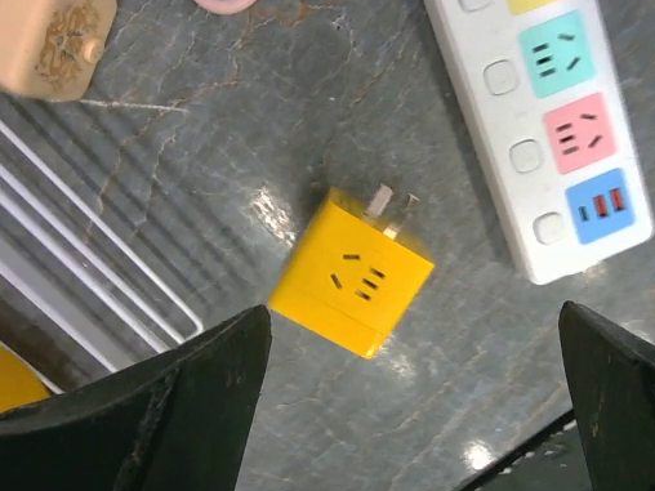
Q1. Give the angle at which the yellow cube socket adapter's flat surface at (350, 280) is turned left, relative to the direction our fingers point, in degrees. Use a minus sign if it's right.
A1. -9

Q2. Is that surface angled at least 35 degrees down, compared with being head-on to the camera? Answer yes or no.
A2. no

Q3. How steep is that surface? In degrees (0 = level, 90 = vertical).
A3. 1 degree

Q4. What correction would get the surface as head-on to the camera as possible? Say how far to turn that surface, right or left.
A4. 0 degrees

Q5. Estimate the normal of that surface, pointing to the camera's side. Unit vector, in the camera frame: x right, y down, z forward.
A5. [-0.05, 0.23, -0.97]

